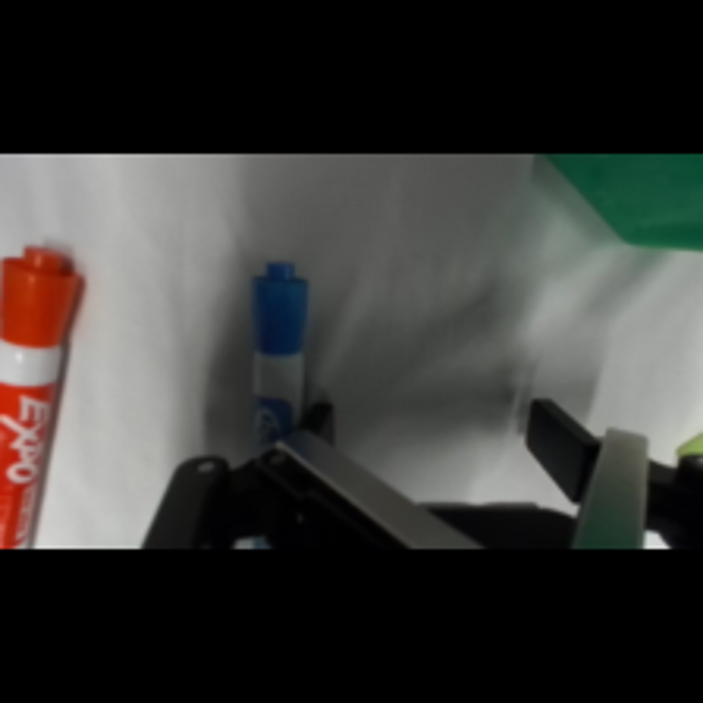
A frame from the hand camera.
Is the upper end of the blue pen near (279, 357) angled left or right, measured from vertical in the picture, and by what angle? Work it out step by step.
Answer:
Ends: upper (281, 264); lower (278, 450)
Result: 1° right
